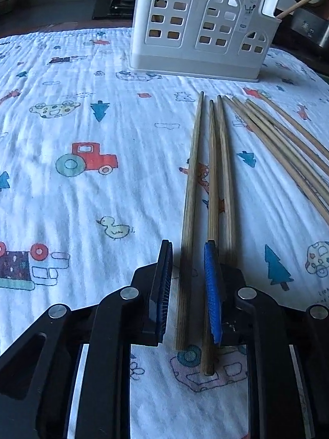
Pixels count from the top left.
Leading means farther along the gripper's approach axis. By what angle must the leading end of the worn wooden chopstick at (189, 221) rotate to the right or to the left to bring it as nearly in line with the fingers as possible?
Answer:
turn it left by 5 degrees
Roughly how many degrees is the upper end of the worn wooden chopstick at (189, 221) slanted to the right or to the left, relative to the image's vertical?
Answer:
right by 4 degrees
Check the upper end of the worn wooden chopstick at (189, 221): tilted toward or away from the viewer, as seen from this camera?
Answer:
away
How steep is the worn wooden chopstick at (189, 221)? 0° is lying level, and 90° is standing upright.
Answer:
2 degrees
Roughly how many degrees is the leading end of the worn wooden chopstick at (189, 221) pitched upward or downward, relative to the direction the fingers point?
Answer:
up by 36 degrees
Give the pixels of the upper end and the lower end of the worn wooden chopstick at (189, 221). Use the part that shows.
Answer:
(198, 91) and (179, 350)
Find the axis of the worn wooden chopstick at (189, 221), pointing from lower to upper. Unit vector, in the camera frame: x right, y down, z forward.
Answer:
(0.12, -0.86, 0.50)
